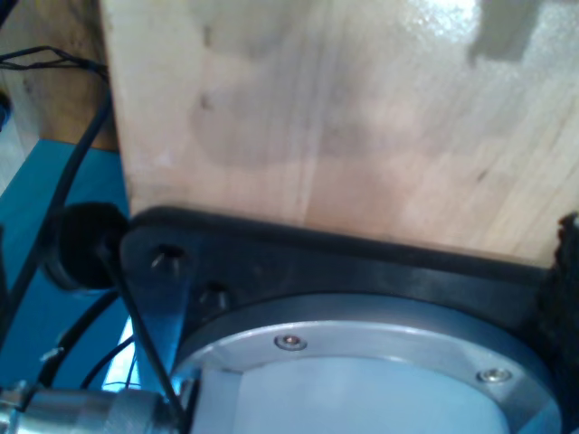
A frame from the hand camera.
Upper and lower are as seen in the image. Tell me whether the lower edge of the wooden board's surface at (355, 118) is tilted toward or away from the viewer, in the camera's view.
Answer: away
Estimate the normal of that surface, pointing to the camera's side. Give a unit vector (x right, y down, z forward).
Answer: x=-0.10, y=0.71, z=-0.70
